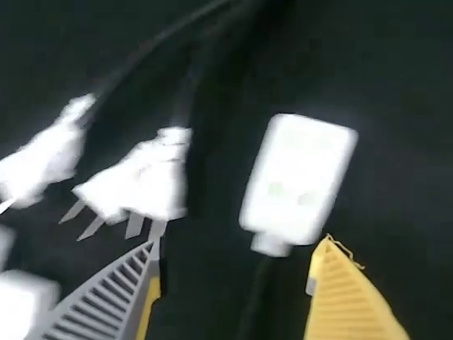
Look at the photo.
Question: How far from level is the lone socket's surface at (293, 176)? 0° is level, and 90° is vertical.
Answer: 12 deg.

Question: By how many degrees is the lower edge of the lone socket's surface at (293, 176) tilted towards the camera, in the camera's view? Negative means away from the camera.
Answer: 2

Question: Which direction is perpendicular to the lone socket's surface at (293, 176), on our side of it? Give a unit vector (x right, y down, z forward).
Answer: [-0.16, -0.05, -0.99]

